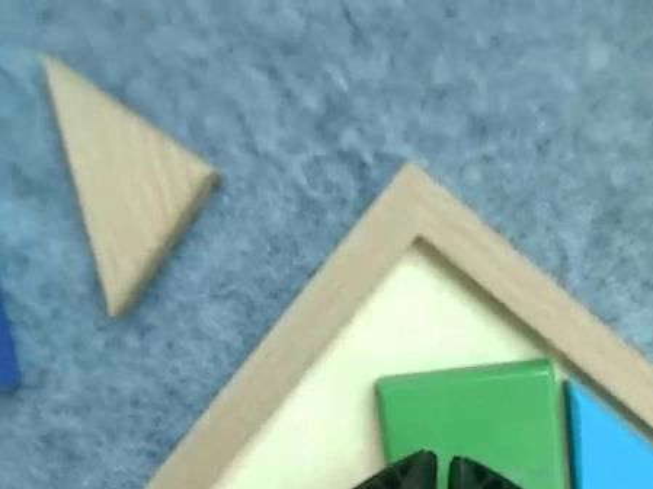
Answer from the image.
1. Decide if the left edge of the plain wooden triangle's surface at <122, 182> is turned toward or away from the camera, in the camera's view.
Away.
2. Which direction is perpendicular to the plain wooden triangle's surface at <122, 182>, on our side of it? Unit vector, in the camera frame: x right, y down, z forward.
[-0.14, 0.03, -0.99]
